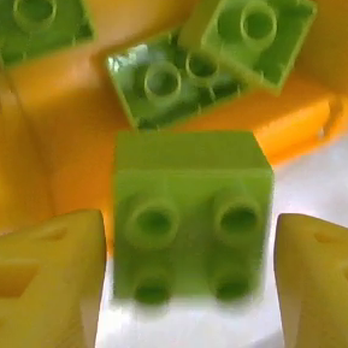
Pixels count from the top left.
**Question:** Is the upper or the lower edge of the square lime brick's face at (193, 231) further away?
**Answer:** the lower edge

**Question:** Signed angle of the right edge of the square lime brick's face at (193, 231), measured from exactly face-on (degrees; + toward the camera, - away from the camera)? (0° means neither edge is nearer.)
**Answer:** -5

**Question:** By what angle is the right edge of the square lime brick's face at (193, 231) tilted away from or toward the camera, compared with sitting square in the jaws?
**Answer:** away from the camera by 4°

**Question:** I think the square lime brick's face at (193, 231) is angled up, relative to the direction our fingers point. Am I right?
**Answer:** yes

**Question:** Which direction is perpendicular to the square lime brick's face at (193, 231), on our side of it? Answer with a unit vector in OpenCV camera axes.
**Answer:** x=0.03, y=0.45, z=-0.89

